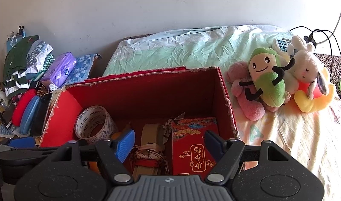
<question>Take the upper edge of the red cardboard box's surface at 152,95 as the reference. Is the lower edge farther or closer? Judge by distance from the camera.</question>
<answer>Farther</answer>
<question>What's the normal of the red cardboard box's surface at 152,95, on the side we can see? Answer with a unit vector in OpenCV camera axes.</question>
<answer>[0.00, 0.77, -0.63]</answer>
